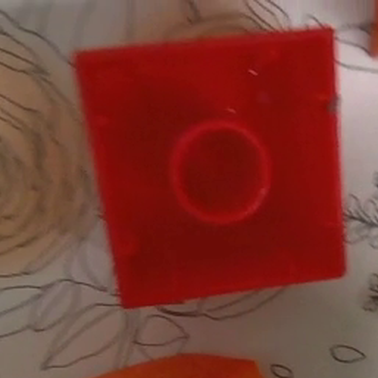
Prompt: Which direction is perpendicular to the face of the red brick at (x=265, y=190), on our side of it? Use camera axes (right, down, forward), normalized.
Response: x=0.04, y=0.08, z=-1.00

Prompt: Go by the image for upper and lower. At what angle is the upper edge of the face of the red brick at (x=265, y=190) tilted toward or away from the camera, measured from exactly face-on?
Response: toward by 5°

